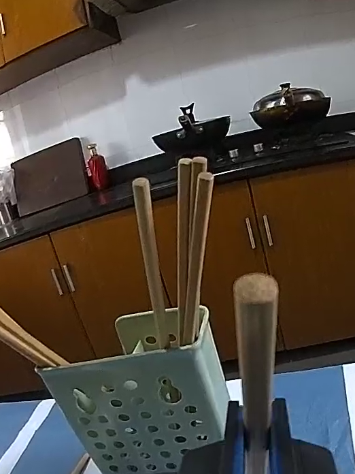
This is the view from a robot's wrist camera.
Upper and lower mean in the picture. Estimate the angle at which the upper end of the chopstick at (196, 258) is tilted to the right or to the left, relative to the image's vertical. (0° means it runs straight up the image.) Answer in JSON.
{"direction": "right", "degrees": 6}
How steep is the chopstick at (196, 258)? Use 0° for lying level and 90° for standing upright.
61°
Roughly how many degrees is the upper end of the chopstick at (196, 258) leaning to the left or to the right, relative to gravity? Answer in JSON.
{"direction": "right", "degrees": 17}
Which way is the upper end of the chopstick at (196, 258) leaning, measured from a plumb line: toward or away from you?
toward
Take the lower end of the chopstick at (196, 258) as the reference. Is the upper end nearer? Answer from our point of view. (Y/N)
Y
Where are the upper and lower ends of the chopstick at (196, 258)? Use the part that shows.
(206, 171) and (188, 345)
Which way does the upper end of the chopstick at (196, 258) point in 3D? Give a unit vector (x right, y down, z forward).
[0.05, -0.81, -0.59]
